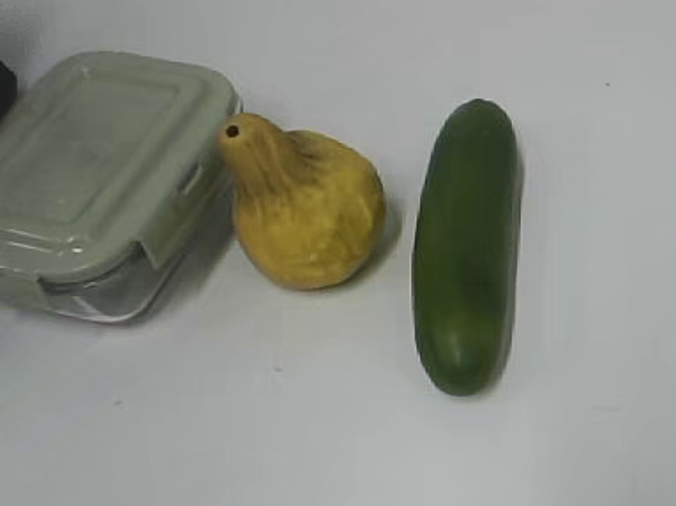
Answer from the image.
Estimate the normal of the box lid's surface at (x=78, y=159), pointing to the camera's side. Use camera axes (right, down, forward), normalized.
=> (-0.15, -0.66, -0.74)
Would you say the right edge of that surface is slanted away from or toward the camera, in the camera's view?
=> toward the camera
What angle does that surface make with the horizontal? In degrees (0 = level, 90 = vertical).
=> 2°
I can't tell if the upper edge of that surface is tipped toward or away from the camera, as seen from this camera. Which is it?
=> away from the camera
